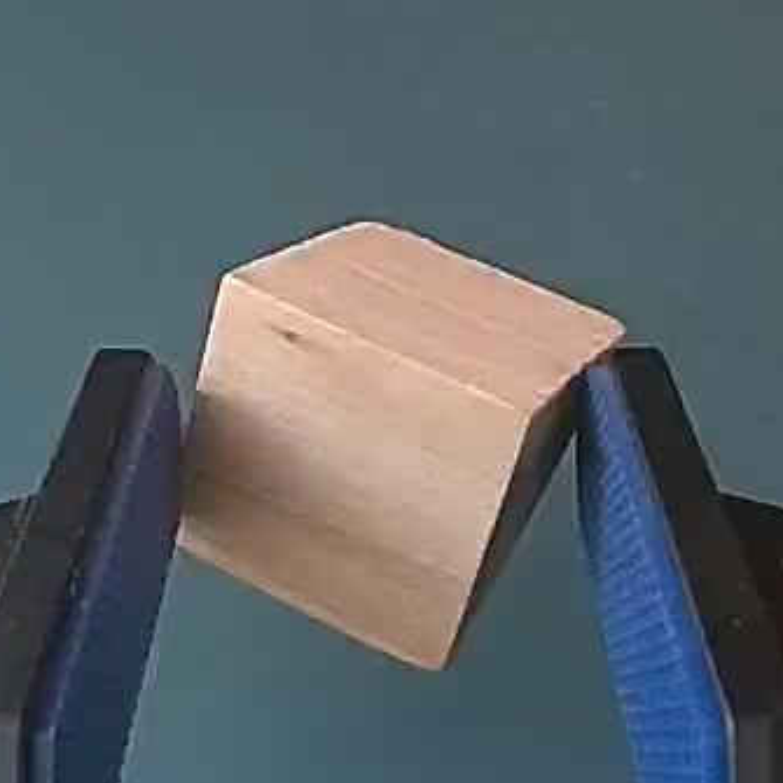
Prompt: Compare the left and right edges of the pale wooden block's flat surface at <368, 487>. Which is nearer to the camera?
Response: The right edge.

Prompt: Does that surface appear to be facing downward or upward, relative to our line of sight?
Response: Downward.

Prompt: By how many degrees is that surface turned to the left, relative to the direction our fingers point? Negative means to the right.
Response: 23

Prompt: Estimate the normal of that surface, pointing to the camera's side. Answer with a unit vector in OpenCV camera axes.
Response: (-0.39, 0.43, -0.81)

